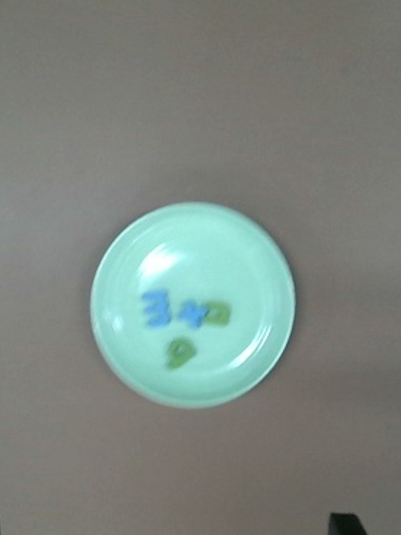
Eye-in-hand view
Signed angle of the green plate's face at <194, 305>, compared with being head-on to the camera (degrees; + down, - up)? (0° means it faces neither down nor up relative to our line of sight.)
5

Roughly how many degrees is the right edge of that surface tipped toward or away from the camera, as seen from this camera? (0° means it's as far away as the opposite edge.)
toward by 2°

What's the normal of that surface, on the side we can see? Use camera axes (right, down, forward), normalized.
(-0.02, 0.01, -1.00)

